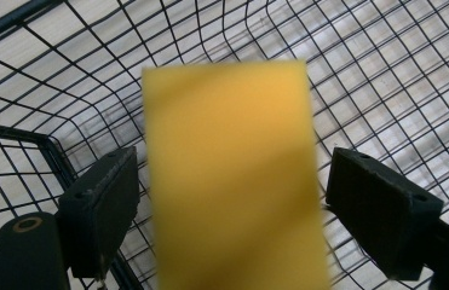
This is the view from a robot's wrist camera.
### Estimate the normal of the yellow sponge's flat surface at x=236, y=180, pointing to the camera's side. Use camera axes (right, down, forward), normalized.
[0.05, -0.11, -0.99]

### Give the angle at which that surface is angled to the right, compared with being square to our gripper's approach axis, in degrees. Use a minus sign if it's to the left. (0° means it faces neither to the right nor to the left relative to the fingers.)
0

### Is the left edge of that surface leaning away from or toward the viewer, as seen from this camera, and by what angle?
toward the viewer by 5 degrees

